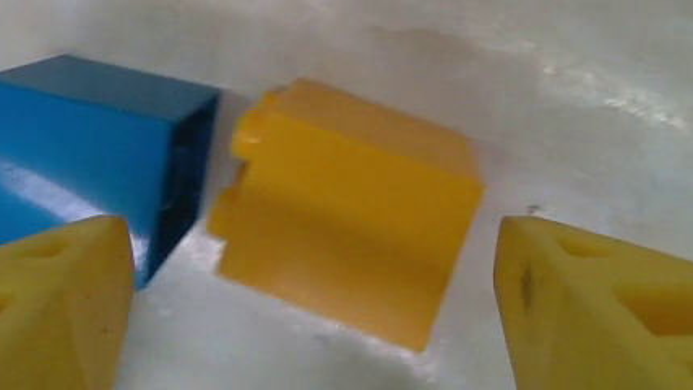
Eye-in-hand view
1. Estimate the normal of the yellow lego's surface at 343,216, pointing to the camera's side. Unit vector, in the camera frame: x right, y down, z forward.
[-0.09, 0.32, -0.94]
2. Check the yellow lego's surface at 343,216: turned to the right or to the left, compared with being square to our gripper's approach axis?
Left
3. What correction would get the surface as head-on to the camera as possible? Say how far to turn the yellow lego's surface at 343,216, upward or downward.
Turn it up by 20 degrees
